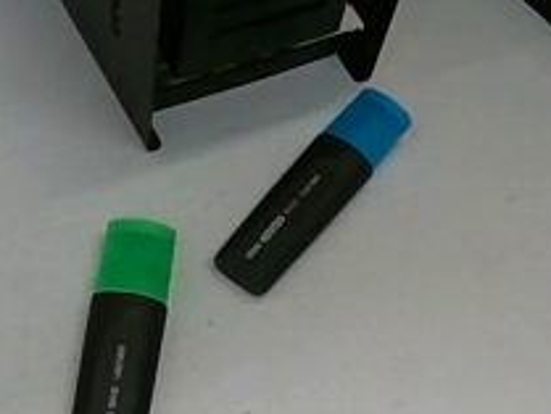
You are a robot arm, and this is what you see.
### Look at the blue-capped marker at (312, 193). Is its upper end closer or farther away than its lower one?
farther away

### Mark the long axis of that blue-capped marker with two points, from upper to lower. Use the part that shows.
(394, 99) and (232, 284)

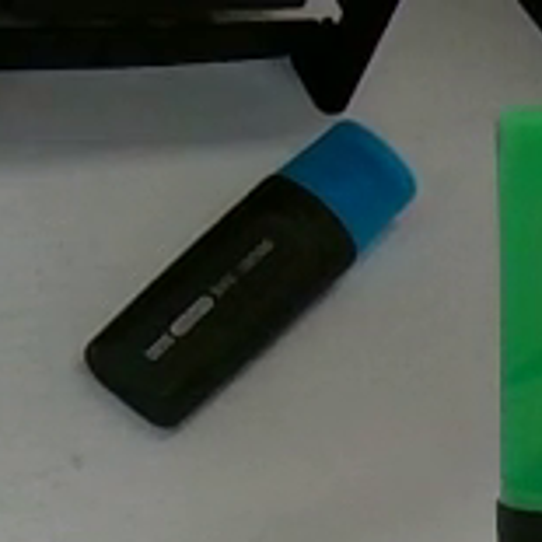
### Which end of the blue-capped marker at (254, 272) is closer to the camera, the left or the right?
the left end

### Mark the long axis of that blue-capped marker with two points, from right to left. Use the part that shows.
(392, 146) and (118, 398)

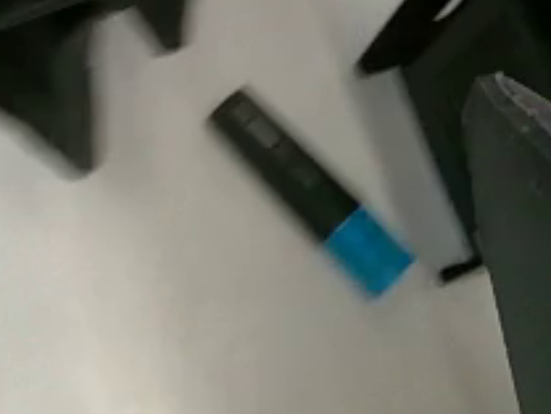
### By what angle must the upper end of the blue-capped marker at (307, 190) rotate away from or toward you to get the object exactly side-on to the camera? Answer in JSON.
{"turn": "toward", "degrees": 5}

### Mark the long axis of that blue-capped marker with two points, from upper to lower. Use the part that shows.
(222, 103) and (396, 281)

